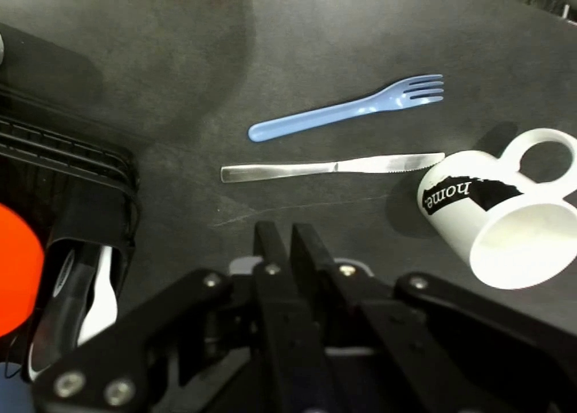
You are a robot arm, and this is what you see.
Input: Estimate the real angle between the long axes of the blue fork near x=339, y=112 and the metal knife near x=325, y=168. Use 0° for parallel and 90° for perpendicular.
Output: 12°.
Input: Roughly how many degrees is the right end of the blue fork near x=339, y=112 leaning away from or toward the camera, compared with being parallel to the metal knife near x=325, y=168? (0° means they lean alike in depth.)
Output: Toward by 5°.
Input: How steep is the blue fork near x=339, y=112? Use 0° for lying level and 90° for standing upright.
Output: 1°.
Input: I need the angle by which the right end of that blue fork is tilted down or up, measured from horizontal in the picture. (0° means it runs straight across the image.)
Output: Up by 15°.
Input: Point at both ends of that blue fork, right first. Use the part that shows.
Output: x=443, y=84 and x=248, y=136
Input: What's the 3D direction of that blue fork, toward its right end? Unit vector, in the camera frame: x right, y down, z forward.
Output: [0.97, -0.23, 0.01]
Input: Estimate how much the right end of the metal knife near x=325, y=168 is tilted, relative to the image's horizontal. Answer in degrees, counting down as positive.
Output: -4
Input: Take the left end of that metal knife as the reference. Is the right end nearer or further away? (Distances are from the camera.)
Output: Further away.
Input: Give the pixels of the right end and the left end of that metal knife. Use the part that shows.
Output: x=444, y=160 and x=221, y=175
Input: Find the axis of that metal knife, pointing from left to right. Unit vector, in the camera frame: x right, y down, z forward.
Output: [0.99, -0.06, 0.13]
